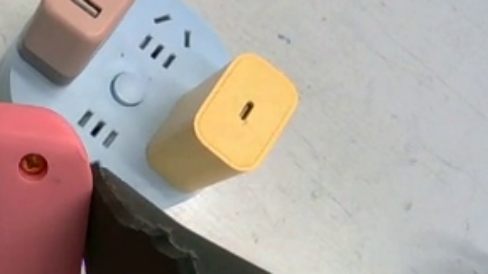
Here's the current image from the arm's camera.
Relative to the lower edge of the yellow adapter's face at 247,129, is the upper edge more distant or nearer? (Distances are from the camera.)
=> more distant
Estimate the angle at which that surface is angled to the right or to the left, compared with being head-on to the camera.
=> to the right by 31°
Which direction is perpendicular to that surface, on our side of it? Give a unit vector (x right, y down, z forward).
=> [0.49, -0.26, -0.83]
